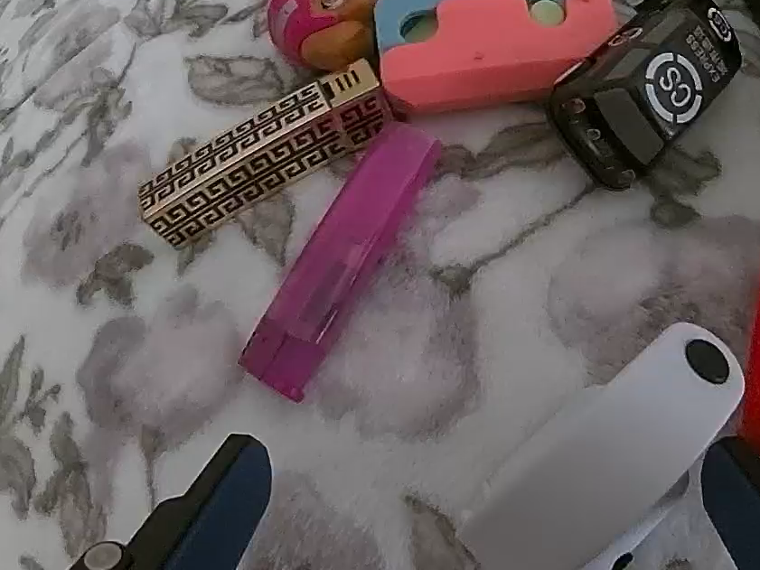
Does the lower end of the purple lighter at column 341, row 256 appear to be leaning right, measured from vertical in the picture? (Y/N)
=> N
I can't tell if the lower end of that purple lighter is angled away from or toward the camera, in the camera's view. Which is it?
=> toward the camera
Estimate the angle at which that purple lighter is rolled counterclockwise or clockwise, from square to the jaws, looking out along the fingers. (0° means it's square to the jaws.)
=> clockwise by 30°
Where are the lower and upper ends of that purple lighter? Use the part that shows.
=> column 268, row 387 and column 420, row 129
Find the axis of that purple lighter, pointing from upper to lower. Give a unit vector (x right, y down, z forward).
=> [-0.48, 0.85, -0.21]
